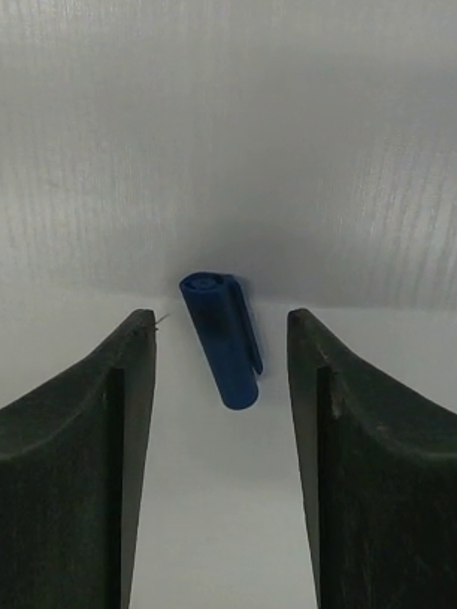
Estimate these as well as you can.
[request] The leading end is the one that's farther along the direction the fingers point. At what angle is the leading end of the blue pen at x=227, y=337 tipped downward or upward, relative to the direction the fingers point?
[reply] 65 deg upward
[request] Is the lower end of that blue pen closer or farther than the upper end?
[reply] farther
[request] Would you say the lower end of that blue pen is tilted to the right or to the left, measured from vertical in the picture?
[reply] to the right
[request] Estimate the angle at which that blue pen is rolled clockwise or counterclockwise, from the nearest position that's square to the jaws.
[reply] 12 deg counterclockwise
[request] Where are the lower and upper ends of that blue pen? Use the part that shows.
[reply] x=244, y=407 and x=210, y=268
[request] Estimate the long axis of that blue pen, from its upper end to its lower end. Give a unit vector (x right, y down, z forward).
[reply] x=0.20, y=0.85, z=0.49
